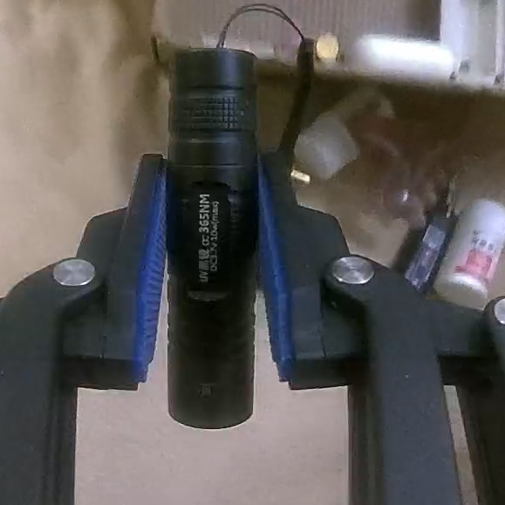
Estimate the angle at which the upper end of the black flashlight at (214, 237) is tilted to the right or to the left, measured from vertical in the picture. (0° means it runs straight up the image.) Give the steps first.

Ends: upper (215, 42); lower (213, 428)
Result: 0°.

